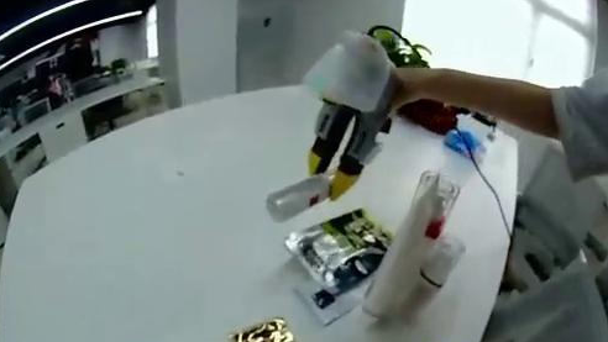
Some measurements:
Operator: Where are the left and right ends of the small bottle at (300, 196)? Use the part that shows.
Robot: (268, 211) and (333, 180)
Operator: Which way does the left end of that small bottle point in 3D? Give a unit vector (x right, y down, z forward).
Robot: (-0.73, 0.31, -0.61)
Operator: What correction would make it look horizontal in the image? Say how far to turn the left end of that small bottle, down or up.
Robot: Turn it 26° up
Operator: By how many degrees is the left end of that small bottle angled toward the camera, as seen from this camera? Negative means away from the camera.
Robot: 35
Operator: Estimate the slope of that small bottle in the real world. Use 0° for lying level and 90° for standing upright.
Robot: 1°
